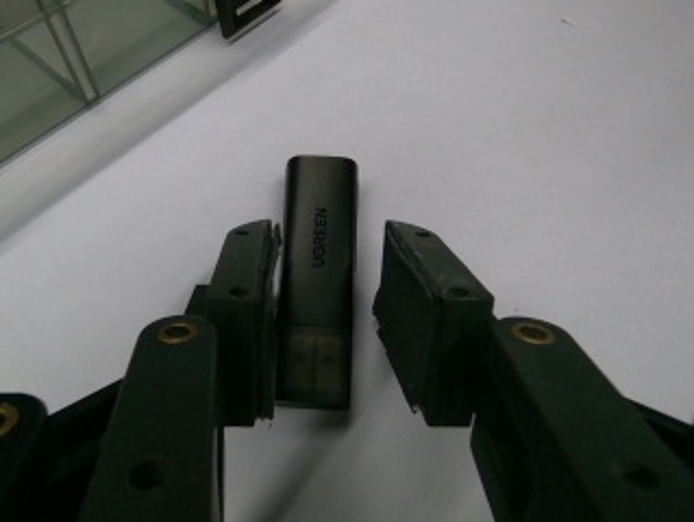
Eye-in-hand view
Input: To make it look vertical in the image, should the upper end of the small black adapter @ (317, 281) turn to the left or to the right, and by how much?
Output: Turn it left by 2°.
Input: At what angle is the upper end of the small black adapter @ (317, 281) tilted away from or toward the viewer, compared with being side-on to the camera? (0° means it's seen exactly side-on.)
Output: Away by 23°.
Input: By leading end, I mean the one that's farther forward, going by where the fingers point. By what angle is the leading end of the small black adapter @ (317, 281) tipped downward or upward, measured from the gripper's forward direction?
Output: Up by 48°.
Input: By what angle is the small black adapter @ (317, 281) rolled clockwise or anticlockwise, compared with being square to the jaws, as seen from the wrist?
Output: Clockwise by 4°.
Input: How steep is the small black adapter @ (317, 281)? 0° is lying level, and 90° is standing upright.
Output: 3°.
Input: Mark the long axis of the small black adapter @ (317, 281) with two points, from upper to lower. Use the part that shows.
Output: (322, 156) and (311, 408)
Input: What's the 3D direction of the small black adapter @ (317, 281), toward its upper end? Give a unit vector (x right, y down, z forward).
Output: x=0.01, y=-0.91, z=0.41
